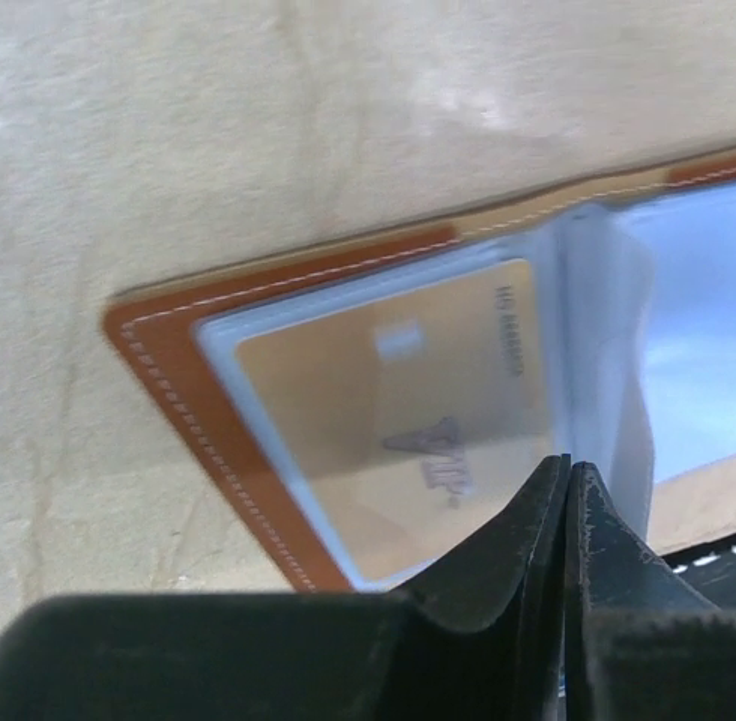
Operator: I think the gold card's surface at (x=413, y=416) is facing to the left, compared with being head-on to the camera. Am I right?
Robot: No.
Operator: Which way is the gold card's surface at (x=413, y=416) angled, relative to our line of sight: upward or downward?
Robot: Downward.
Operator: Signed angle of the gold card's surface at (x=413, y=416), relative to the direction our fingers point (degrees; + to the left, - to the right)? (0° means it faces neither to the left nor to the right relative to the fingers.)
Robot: -26
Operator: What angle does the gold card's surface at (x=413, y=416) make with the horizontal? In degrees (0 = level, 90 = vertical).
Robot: 1 deg.
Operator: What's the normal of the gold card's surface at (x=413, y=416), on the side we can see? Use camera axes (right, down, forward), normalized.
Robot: [0.19, 0.63, -0.75]
